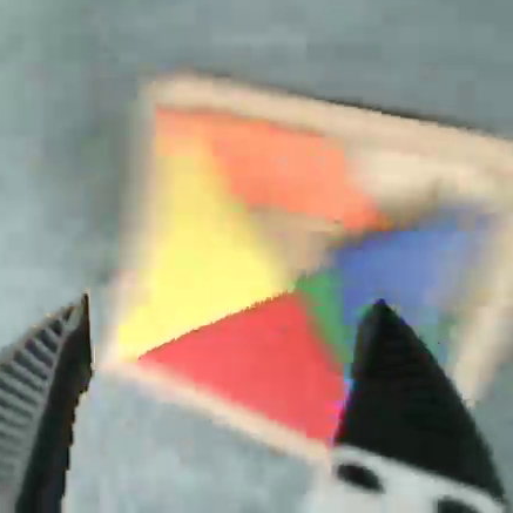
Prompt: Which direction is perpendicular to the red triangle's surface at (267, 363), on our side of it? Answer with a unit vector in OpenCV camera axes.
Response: x=-0.15, y=0.23, z=-0.96

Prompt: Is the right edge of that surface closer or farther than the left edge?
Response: Closer

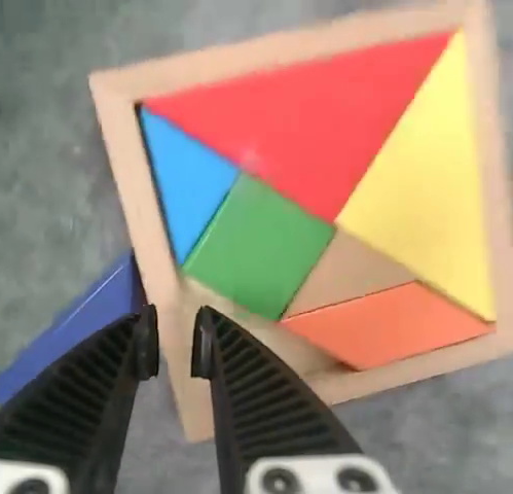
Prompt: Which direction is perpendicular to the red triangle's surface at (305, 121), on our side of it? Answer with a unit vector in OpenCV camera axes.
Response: x=0.25, y=0.19, z=-0.95

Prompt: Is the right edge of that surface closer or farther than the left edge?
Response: Farther

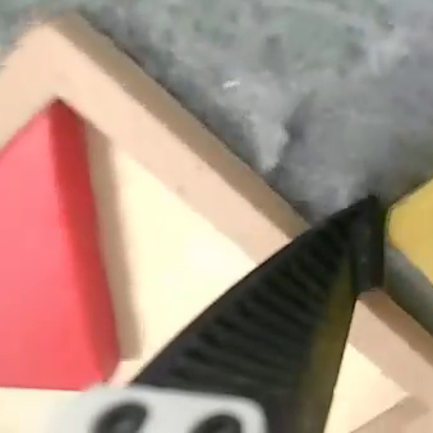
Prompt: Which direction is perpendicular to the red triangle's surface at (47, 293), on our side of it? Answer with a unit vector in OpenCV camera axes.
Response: x=-0.31, y=0.53, z=-0.79

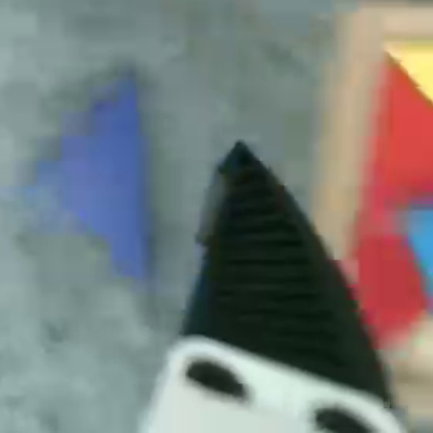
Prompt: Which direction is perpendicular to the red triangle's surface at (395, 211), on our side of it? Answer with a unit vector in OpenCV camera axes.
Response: x=0.25, y=0.25, z=-0.93

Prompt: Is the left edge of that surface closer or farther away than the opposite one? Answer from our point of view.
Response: Closer

